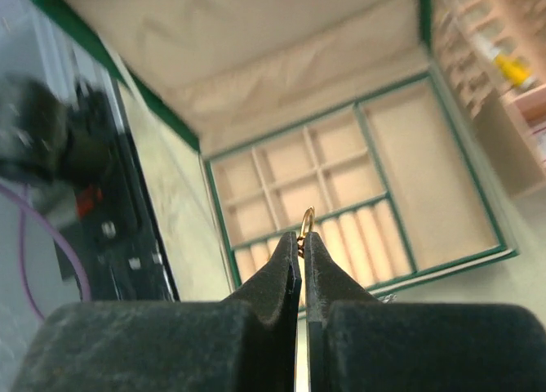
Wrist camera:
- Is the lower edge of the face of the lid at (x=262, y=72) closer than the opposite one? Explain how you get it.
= Normal (right, down, forward): (0.15, 0.82, -0.55)
Result: no
